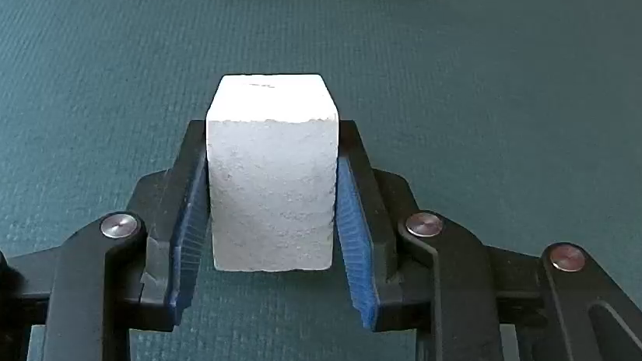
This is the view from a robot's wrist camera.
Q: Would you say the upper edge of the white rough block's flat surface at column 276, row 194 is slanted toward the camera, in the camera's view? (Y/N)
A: Y
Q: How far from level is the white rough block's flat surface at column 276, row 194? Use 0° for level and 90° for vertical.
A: 53°
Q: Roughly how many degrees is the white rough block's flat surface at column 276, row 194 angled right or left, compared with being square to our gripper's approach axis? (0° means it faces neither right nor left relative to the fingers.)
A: 2° right
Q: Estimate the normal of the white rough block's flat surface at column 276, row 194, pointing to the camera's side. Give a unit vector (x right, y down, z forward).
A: (0.12, 0.47, -0.87)
